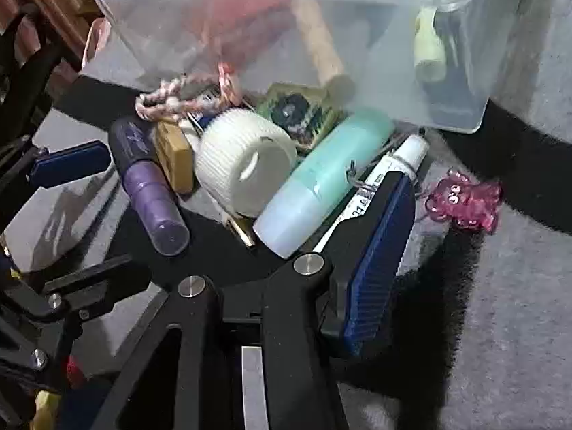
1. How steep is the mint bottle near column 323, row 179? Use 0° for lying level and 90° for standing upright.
3 degrees.
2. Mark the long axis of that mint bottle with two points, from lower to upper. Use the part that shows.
column 266, row 246 and column 382, row 112
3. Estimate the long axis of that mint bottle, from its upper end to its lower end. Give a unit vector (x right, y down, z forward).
(-0.66, 0.75, -0.04)
